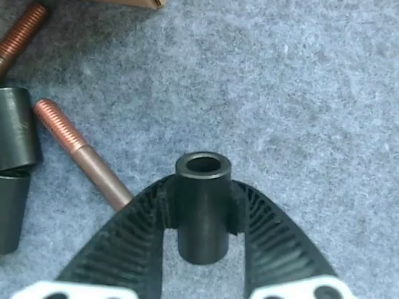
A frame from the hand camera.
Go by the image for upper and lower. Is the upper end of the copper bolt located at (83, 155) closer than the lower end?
No
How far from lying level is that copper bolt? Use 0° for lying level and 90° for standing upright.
3°
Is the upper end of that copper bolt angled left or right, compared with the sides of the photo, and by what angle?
40° left
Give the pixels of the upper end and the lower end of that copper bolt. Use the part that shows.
(38, 101) and (125, 205)
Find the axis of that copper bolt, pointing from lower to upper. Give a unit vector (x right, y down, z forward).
(-0.65, -0.75, 0.10)
